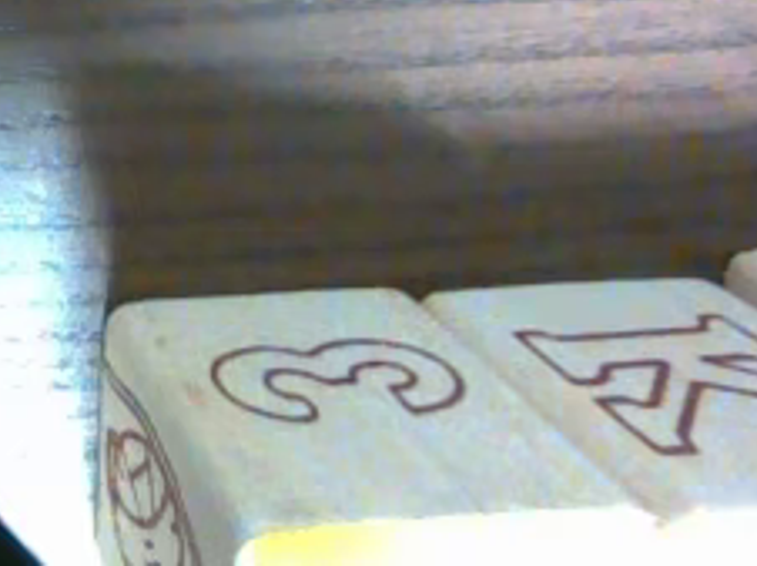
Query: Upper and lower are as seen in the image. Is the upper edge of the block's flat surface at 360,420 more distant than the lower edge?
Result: yes
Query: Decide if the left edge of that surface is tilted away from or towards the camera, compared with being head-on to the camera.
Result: towards
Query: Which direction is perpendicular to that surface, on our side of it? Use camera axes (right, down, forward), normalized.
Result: (0.14, -0.87, -0.48)
